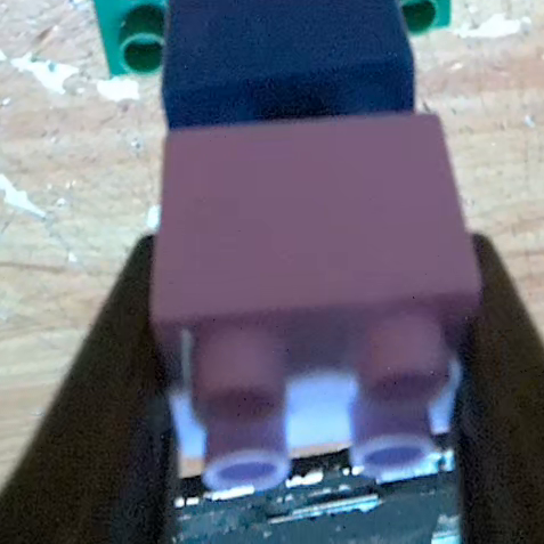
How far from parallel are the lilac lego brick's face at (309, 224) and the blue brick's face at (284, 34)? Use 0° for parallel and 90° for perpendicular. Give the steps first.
Normal (right, down, forward): [-0.06, -0.43, -0.90]
Other normal: [-0.10, -0.51, -0.86]
Result: 6°.
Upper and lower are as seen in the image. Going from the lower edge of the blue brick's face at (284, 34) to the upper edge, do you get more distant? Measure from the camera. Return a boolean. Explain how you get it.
Normal (right, down, forward): [-0.10, -0.51, -0.86]
Result: True
